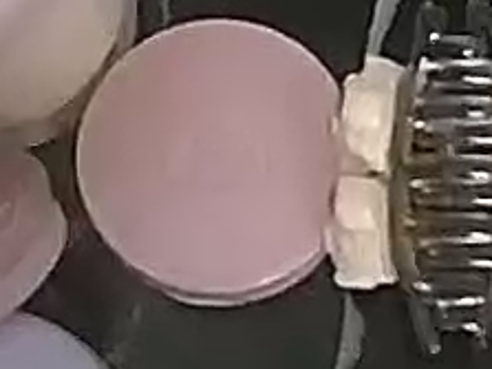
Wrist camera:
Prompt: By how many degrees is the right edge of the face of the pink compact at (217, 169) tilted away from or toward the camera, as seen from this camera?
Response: 3° toward the camera.

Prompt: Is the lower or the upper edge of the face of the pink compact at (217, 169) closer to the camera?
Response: The lower edge.

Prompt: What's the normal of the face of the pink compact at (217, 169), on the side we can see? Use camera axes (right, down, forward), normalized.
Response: [-0.03, -0.22, -0.98]

